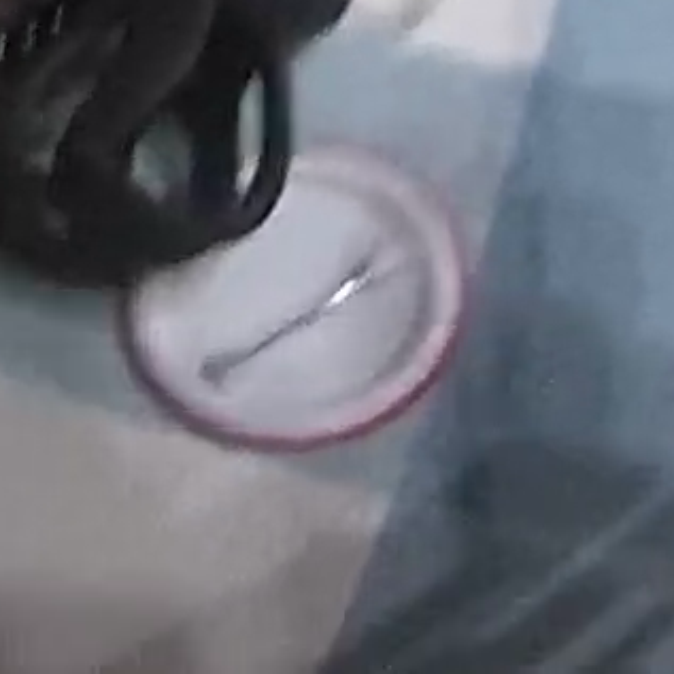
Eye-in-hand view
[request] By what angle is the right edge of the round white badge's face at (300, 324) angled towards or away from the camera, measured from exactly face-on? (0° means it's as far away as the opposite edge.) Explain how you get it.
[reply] Normal (right, down, forward): x=-0.08, y=-0.27, z=-0.96
Result: towards by 6 degrees
